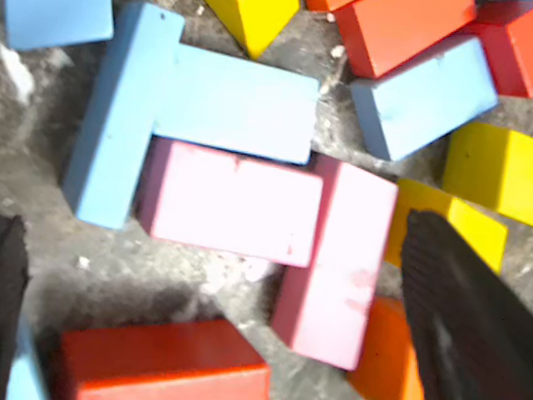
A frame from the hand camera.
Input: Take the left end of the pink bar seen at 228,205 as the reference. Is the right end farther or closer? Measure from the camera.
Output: farther
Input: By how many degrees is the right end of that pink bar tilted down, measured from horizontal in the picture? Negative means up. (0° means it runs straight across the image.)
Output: 14
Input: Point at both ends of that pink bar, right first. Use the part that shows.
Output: 318,227 and 141,184
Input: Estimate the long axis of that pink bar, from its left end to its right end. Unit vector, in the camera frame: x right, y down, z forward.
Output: (0.84, 0.16, 0.52)
